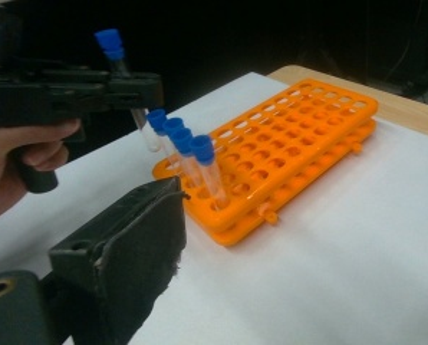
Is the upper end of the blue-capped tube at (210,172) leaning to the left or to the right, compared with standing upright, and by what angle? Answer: Right by 2 degrees.
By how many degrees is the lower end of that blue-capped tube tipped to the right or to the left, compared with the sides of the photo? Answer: Right by 19 degrees.
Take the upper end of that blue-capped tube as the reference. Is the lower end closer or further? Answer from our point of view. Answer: Further.
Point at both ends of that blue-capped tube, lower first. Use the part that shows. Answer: (223,208) and (197,135)
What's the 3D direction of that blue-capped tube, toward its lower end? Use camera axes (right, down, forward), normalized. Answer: x=0.23, y=0.70, z=0.67
